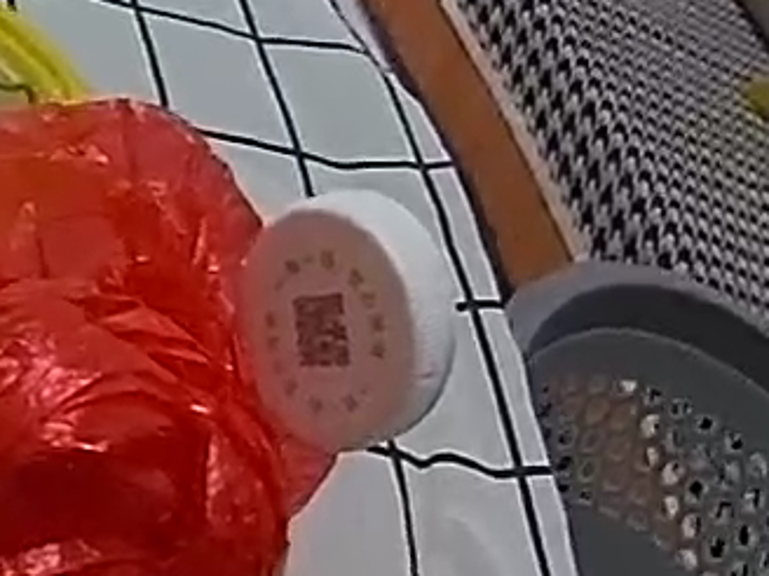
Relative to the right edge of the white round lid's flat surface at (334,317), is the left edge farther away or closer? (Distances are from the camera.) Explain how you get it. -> Normal (right, down, forward): x=-0.47, y=0.14, z=-0.87
Result: Farther away
